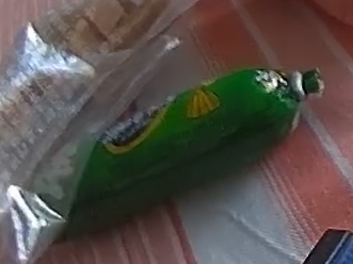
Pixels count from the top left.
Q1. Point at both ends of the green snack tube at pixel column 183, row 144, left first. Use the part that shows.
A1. column 52, row 217 and column 318, row 75

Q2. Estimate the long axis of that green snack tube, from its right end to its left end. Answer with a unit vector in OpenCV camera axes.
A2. x=-0.82, y=0.42, z=0.40

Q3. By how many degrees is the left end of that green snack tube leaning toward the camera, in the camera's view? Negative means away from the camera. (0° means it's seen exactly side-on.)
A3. -25

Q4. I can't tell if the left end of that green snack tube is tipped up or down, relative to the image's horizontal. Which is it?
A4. down

